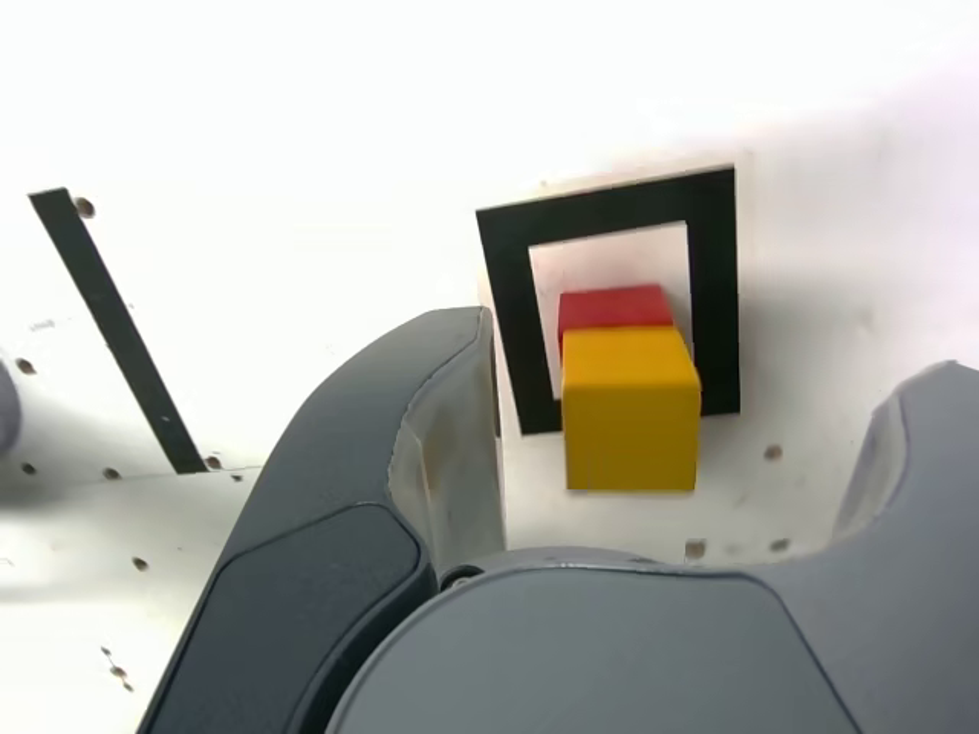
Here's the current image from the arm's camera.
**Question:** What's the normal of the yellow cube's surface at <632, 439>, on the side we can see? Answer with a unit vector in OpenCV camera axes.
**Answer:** x=-0.12, y=0.44, z=-0.89

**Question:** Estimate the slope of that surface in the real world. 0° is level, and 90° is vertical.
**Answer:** 1 degree

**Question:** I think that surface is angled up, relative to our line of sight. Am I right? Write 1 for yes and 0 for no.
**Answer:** 0

